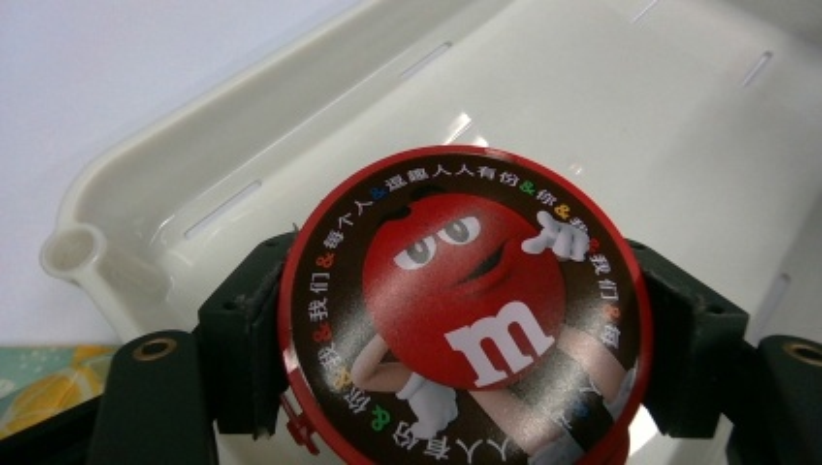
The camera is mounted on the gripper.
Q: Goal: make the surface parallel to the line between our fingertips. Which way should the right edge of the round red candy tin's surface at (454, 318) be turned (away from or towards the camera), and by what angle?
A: turn it towards the camera by 3°
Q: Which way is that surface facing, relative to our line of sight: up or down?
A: up
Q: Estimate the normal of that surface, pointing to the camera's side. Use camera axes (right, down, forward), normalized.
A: x=0.05, y=-0.40, z=-0.91
